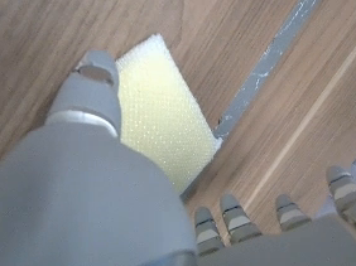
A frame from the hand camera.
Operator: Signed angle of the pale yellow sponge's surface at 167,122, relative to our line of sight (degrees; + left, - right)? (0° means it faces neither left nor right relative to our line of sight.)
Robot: -28
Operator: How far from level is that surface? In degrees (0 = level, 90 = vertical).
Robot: 2 degrees
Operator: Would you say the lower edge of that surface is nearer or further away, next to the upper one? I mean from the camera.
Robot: Further away
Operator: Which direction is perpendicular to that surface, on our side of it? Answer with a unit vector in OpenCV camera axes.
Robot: (0.47, 0.39, -0.79)
